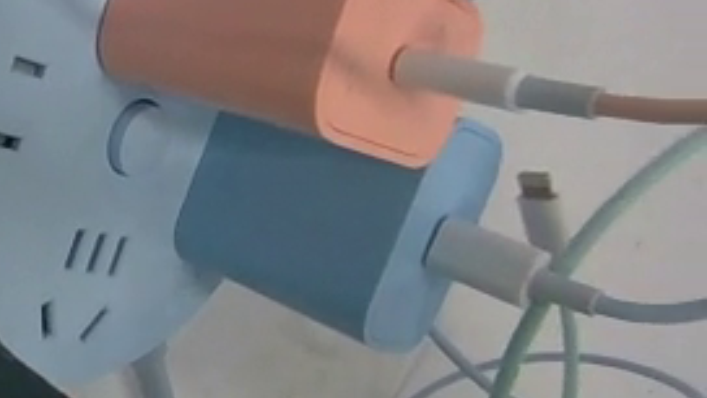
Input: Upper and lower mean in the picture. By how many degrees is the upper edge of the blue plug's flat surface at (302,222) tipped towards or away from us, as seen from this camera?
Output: away from us by 2 degrees
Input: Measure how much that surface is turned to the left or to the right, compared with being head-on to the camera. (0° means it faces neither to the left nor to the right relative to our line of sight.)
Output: to the left by 28 degrees
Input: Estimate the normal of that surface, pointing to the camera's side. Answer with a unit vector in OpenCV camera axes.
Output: x=-0.44, y=-0.05, z=-0.90
